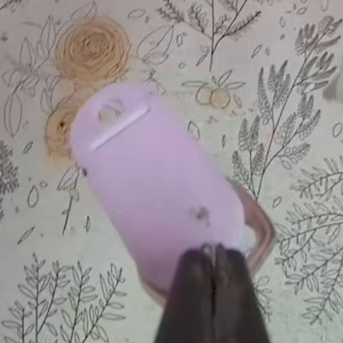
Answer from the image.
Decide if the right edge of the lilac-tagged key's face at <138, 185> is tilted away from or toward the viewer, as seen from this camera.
Toward

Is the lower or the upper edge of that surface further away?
Upper

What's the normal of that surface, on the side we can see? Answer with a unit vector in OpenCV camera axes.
[-0.24, -0.46, -0.85]

